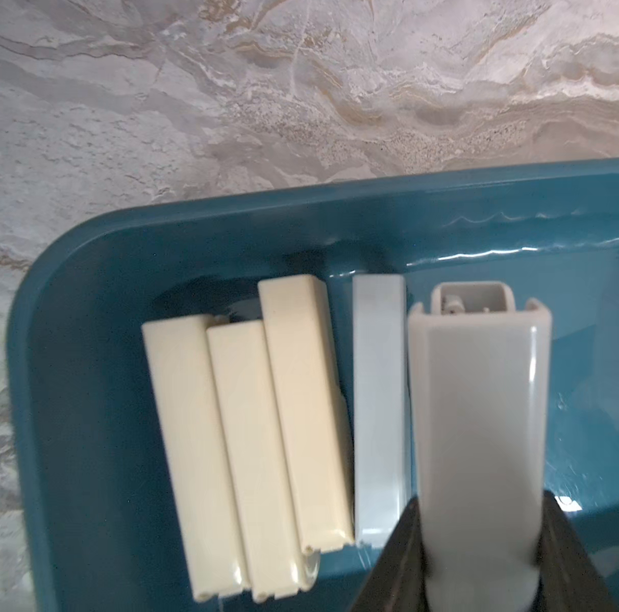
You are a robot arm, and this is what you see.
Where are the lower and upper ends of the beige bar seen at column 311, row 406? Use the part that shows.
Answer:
column 332, row 551 and column 293, row 275
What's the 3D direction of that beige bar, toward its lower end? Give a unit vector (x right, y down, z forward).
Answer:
(0.13, 0.99, -0.06)
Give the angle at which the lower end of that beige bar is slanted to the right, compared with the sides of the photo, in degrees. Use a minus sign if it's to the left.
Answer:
8
